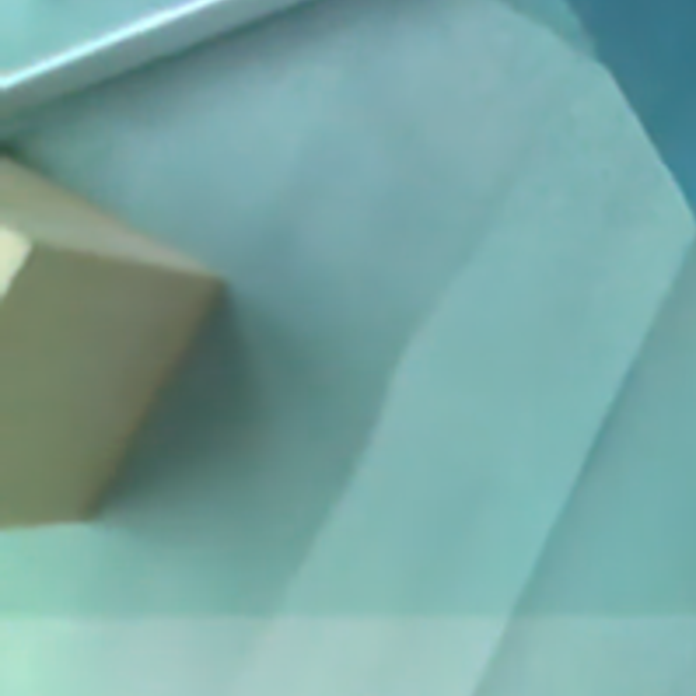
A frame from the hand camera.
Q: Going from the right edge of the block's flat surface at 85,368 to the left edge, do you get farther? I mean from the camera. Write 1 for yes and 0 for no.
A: 0
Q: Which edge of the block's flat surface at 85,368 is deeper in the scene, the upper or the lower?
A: Lower
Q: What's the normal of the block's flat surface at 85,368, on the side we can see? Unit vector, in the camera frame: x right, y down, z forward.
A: (0.78, 0.48, -0.39)
